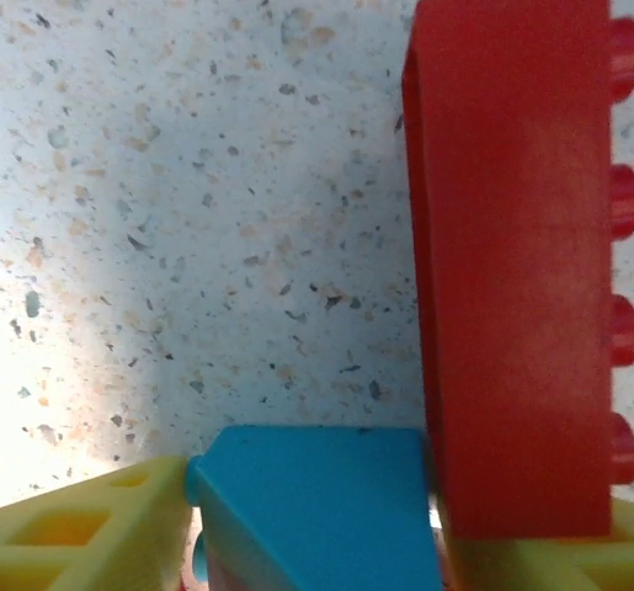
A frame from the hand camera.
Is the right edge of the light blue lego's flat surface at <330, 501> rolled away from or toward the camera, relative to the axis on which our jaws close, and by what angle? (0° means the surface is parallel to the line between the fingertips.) toward the camera by 3 degrees
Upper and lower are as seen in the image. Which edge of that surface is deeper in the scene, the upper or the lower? the upper edge
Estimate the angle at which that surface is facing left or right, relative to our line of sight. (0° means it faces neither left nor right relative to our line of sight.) left by 4 degrees
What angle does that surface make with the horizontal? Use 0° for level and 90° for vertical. 83 degrees
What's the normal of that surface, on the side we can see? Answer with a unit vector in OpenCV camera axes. (-0.06, -0.96, -0.28)
